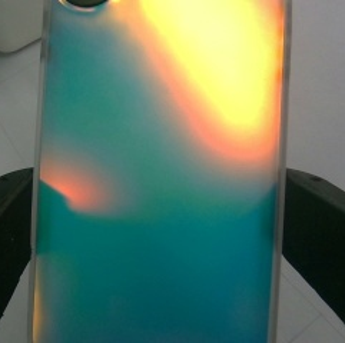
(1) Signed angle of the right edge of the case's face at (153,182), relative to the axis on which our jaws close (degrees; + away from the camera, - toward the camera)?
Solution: -2
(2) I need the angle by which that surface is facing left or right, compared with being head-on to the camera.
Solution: 4 degrees right
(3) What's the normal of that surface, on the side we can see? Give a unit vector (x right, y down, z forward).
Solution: (0.12, -0.01, -0.99)
